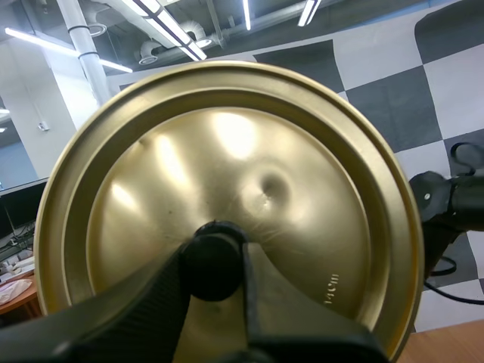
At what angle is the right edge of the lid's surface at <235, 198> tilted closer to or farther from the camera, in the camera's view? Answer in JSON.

{"direction": "closer", "degrees": 5}

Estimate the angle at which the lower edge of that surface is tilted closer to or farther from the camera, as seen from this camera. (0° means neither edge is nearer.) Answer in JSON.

{"direction": "closer", "degrees": 2}

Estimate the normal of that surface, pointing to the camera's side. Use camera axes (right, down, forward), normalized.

(-0.06, -0.09, -0.99)

